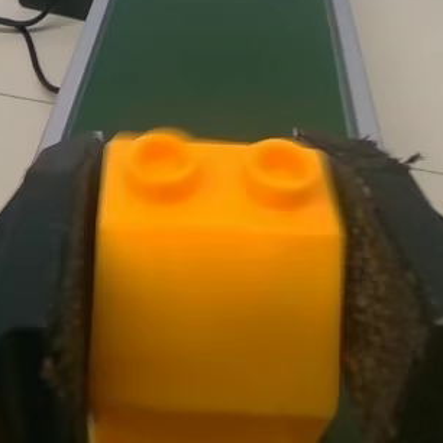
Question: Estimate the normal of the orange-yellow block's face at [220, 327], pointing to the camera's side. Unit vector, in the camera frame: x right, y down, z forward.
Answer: (0.12, 0.34, -0.93)

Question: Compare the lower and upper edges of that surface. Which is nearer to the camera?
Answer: The upper edge

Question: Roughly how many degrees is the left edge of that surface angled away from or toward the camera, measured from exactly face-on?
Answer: 7 deg toward the camera

